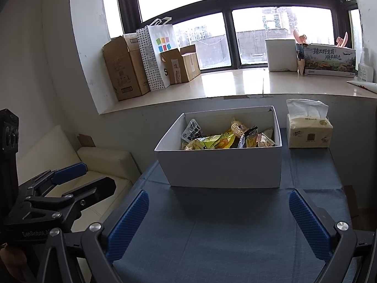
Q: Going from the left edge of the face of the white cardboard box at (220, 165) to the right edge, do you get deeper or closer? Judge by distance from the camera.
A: closer
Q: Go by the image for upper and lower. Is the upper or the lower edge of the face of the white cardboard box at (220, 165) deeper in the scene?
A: the lower edge
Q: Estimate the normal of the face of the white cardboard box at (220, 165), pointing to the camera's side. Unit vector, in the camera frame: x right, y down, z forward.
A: x=-0.31, y=0.56, z=-0.77
